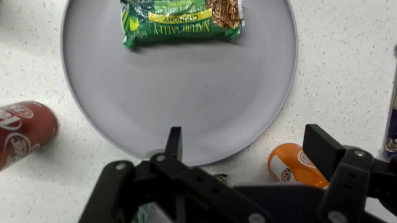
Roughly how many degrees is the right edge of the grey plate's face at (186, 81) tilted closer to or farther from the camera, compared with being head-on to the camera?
1° farther
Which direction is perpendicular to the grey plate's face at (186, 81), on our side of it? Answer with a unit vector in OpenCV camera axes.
(0.07, 0.20, -0.98)
